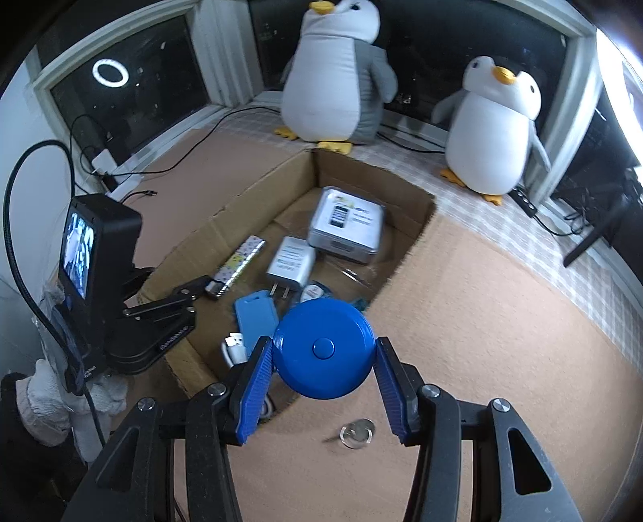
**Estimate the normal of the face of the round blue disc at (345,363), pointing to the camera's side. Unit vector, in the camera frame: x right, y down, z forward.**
x=-0.04, y=-0.32, z=-0.95

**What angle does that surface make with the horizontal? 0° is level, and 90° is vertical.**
14 degrees

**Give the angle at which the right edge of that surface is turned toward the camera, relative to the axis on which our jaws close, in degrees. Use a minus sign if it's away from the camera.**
2

